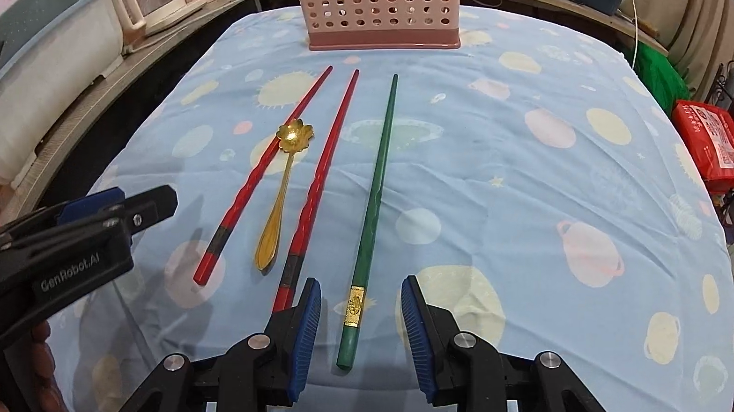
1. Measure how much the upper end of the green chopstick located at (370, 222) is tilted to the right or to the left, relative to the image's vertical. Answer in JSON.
{"direction": "right", "degrees": 10}
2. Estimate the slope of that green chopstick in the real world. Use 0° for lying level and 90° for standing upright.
1°.
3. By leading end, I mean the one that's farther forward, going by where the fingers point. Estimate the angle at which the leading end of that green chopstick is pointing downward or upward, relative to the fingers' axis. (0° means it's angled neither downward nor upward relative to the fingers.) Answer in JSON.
{"direction": "up", "degrees": 41}
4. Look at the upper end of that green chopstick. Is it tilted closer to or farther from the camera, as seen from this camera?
Farther.
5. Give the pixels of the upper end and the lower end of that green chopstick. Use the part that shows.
(396, 74) and (343, 369)
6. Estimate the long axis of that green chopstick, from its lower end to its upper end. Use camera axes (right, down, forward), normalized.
[0.16, -0.80, 0.58]
